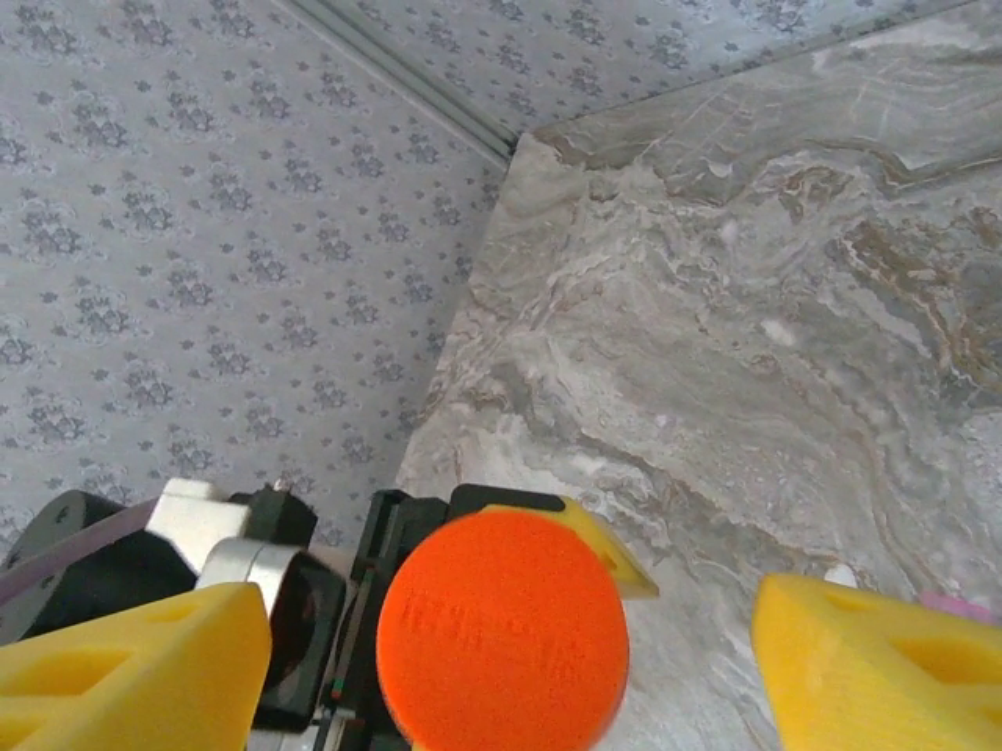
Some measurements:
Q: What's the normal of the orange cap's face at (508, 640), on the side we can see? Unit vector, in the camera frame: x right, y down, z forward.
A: [-0.03, -0.51, -0.86]
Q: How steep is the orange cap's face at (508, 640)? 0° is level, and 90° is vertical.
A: 45°
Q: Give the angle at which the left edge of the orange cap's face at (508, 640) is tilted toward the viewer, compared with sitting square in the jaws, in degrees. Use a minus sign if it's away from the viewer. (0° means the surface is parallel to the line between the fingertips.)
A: -1
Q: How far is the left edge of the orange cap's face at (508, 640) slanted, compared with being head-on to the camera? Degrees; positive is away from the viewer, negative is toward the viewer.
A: 1
